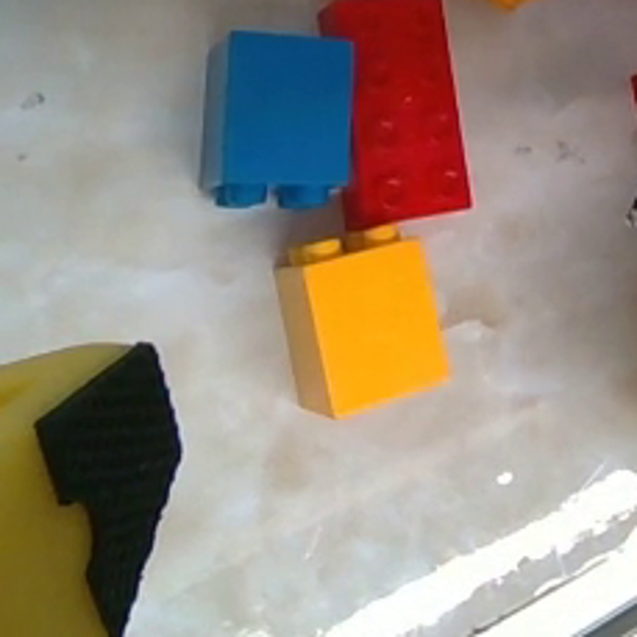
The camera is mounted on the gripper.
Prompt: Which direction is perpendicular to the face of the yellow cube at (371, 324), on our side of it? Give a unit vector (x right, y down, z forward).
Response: (0.26, 0.04, -0.96)

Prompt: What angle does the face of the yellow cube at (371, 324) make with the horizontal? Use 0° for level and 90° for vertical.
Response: 0 degrees.

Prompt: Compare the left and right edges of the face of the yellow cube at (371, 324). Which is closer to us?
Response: The left edge.

